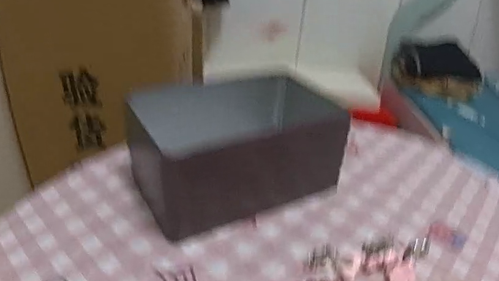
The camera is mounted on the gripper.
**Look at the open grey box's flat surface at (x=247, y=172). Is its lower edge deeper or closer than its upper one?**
Deeper.

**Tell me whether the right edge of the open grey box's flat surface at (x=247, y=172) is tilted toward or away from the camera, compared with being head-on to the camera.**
Away.

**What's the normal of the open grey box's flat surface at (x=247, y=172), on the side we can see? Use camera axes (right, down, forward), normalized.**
x=0.52, y=0.44, z=-0.73

